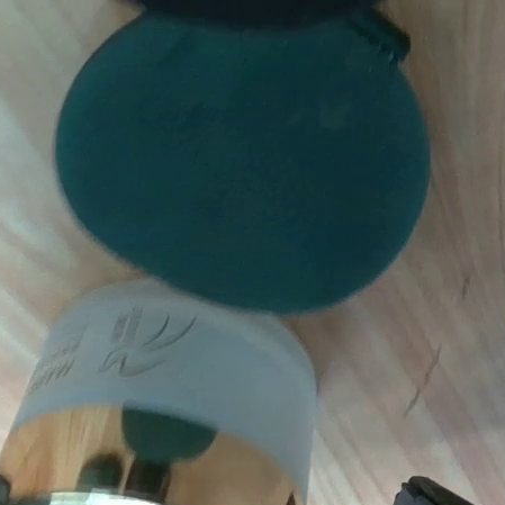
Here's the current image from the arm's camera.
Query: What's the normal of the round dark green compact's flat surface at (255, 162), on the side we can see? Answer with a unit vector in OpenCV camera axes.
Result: x=-0.02, y=0.64, z=-0.77
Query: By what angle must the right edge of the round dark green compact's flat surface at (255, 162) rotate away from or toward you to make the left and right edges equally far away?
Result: Turn it 1° away from me.
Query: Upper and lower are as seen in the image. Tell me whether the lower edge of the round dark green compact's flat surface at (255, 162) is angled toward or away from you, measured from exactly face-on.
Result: Away.
